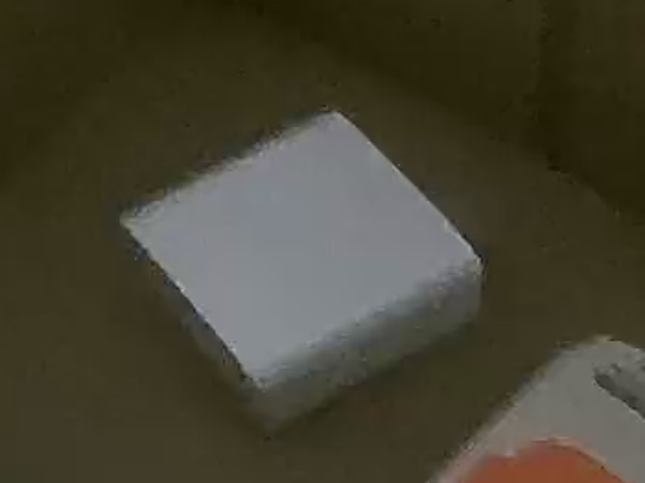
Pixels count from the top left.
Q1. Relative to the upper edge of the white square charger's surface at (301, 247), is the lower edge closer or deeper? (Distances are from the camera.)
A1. closer

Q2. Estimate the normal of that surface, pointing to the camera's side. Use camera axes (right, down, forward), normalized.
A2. (-0.03, -0.55, -0.83)

